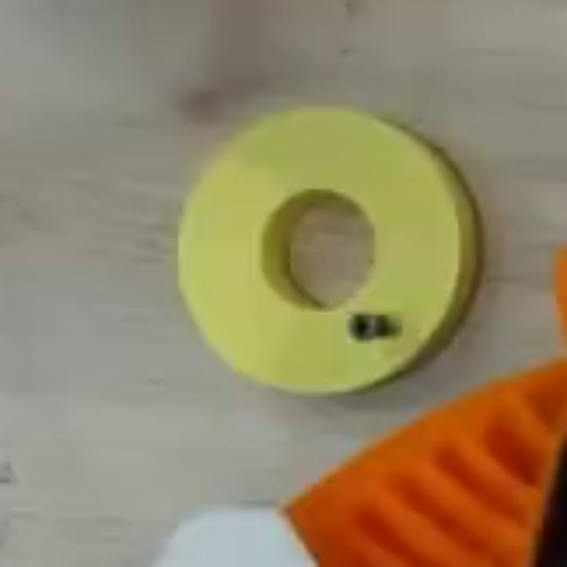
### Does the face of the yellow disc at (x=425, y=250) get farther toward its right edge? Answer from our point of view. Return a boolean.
false

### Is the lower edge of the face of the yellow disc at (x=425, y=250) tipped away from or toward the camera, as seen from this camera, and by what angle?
toward the camera by 3 degrees

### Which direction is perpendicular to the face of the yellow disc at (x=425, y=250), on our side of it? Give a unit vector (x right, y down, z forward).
[-0.45, -0.03, -0.89]

